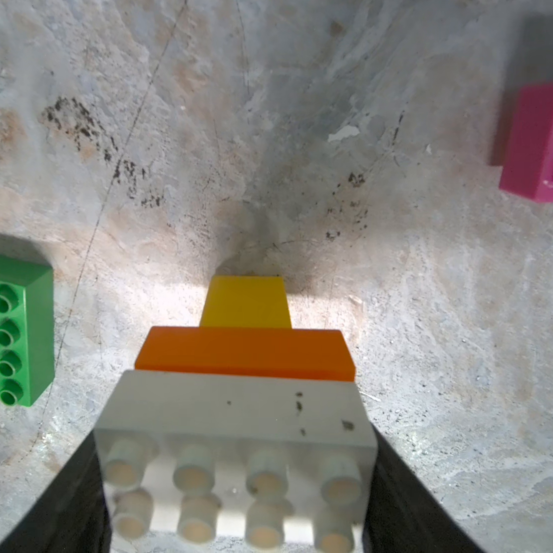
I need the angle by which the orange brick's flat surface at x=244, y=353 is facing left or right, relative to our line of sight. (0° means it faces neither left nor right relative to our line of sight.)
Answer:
2° right
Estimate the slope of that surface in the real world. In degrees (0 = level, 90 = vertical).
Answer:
89°
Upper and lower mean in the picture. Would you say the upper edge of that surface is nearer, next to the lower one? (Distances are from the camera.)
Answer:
no
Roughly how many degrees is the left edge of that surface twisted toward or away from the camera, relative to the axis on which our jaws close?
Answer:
0°
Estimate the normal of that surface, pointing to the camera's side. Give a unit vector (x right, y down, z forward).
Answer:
(0.05, -0.90, -0.43)
